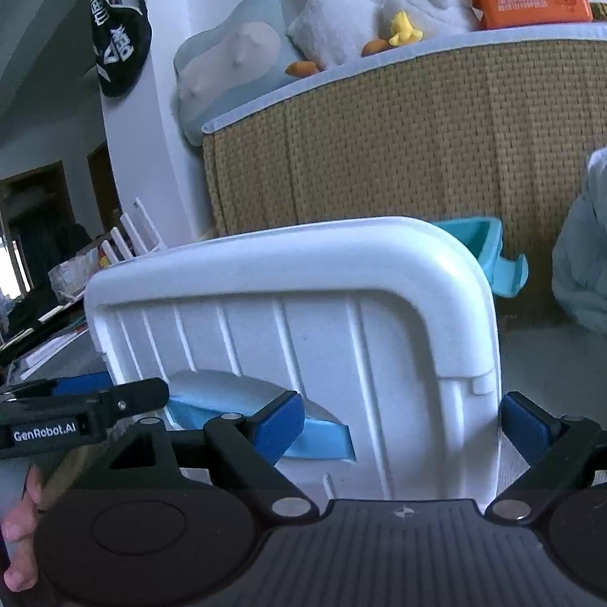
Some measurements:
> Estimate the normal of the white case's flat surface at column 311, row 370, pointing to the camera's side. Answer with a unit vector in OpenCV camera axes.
[-0.47, 0.31, -0.83]
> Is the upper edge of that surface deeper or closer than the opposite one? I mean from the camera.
closer
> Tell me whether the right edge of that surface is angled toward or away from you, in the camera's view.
toward
